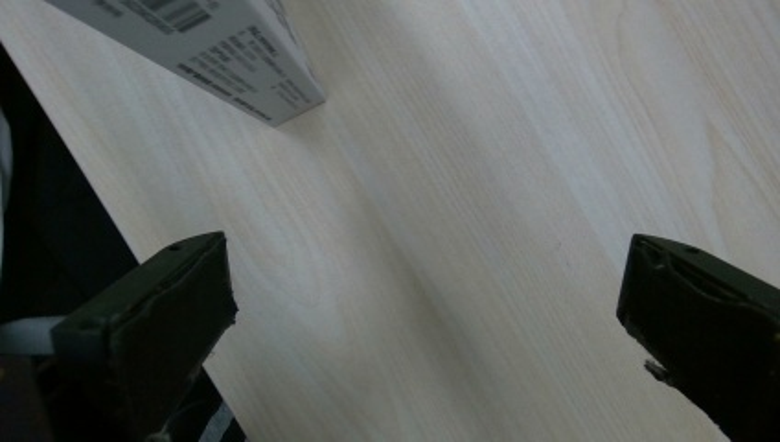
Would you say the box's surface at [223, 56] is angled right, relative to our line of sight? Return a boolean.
True
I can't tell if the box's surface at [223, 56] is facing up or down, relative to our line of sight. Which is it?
Down.
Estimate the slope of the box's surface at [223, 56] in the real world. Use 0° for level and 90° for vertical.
89°.
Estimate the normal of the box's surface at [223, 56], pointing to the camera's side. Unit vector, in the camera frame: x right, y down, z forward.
(0.32, 0.95, 0.01)
